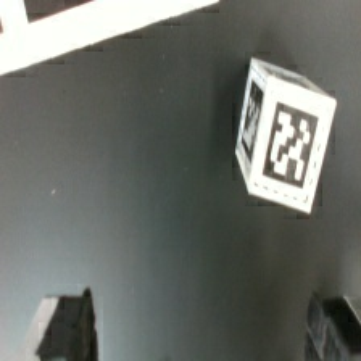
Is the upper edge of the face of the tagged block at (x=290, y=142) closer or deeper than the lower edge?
Closer

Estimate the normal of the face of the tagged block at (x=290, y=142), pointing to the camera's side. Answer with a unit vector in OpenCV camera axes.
x=0.00, y=0.36, z=-0.93

